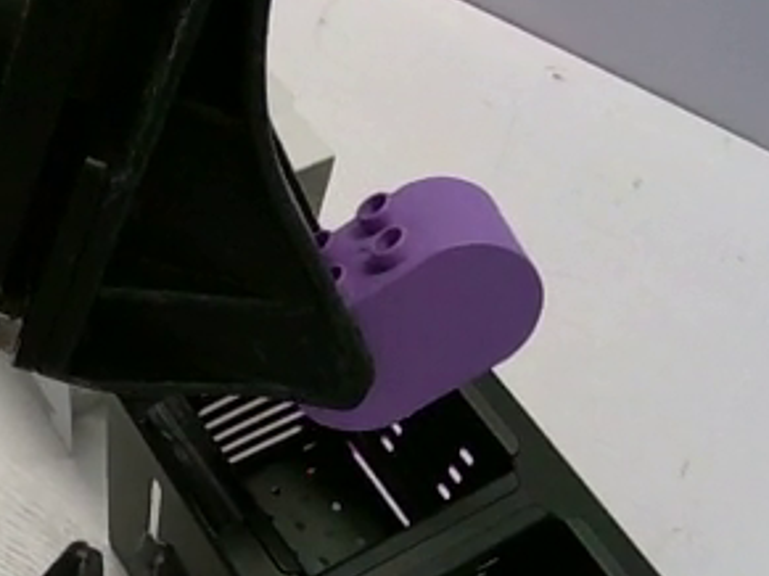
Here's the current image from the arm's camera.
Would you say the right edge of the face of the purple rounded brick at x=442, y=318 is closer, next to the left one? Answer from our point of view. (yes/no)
No.
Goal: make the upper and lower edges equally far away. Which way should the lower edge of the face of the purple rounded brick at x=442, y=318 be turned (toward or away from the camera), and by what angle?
Turn it 37° toward the camera.
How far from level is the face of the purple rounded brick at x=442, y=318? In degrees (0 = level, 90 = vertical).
70°.
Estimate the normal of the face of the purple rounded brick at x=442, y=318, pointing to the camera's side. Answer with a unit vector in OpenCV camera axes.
(0.17, 0.56, -0.81)
